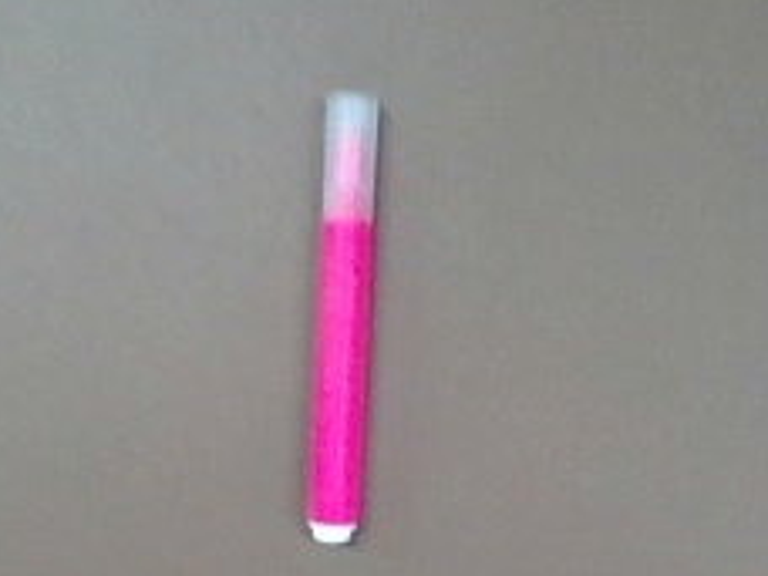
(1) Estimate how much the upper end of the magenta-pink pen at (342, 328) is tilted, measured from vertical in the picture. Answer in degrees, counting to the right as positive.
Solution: 2
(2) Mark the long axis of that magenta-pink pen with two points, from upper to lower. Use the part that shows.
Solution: (351, 95) and (333, 544)
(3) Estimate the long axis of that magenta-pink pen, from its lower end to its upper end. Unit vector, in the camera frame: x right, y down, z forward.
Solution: x=0.05, y=-1.00, z=0.01
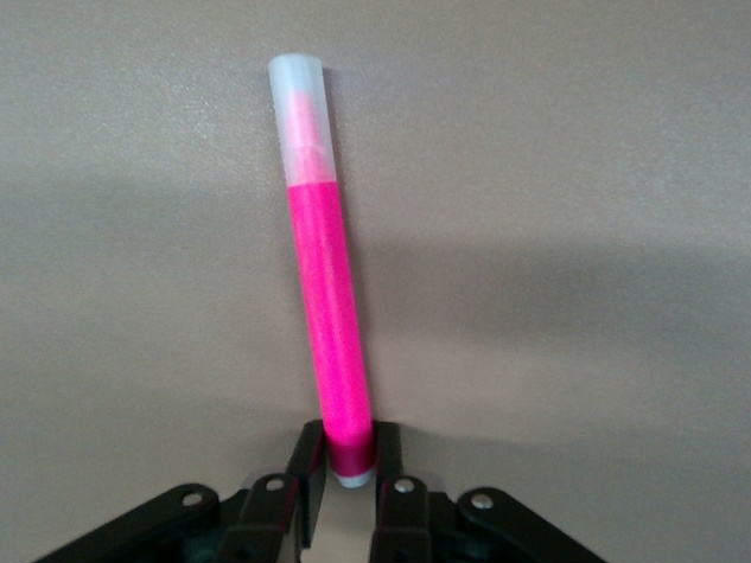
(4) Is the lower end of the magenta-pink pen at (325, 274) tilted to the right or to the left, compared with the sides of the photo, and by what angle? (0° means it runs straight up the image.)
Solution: 8 degrees to the right
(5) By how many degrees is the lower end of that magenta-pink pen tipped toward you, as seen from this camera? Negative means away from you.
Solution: -8
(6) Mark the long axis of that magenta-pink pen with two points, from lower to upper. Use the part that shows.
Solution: (356, 486) and (295, 53)
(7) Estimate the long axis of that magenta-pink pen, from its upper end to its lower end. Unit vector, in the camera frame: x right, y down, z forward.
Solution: x=0.12, y=0.98, z=0.14
